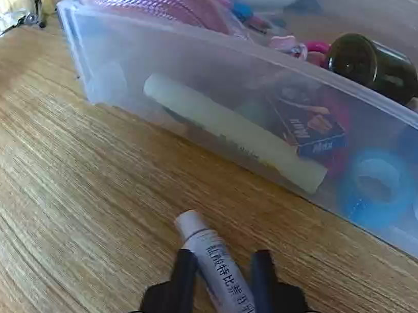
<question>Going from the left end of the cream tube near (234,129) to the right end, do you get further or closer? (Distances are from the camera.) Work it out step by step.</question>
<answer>Ends: right (321,183); left (146,79)
Axis, left to right (right, down, forward): x=0.83, y=0.52, z=-0.22
Result: closer</answer>
